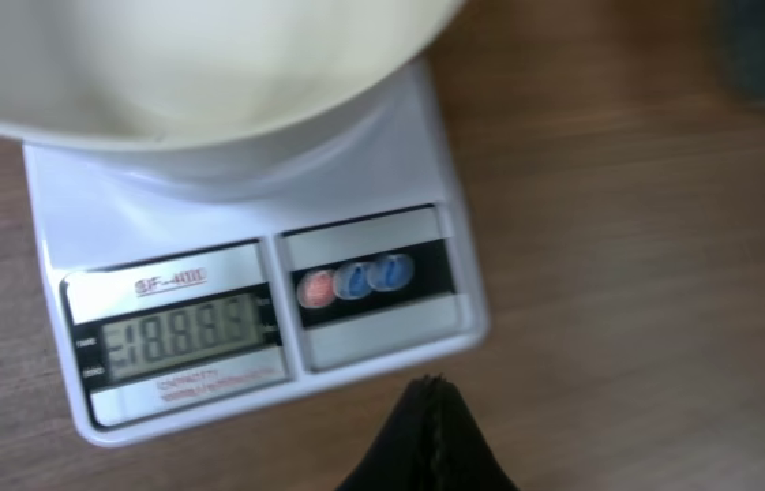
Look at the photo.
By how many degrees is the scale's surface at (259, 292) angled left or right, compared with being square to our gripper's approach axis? Right by 17 deg.
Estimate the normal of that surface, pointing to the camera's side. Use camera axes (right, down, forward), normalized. x=0.13, y=-0.08, z=-0.99
